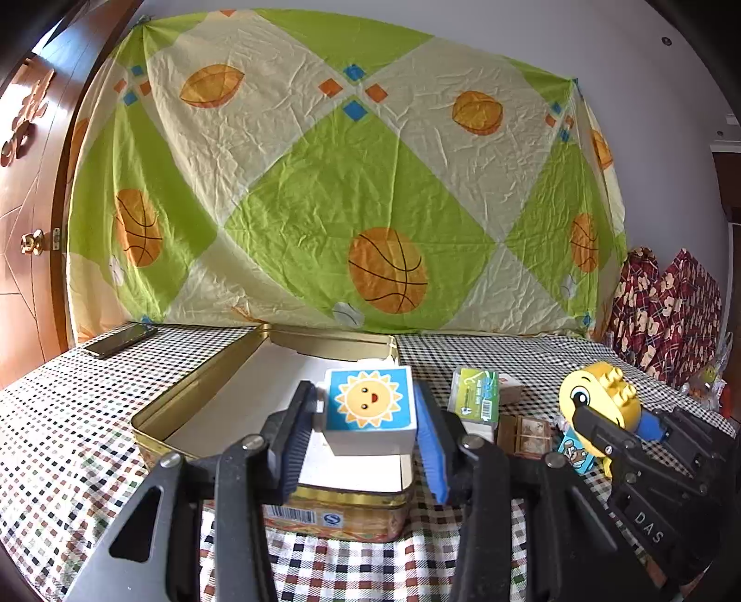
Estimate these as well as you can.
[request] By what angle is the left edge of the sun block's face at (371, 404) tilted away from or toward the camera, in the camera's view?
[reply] 4° away.
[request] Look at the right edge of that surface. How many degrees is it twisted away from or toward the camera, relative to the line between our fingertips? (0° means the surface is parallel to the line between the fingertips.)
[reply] 6° toward.
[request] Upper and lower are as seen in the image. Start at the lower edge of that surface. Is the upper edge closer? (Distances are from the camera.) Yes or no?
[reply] No.
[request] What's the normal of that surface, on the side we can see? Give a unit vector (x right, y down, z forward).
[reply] [-0.07, -0.75, -0.66]
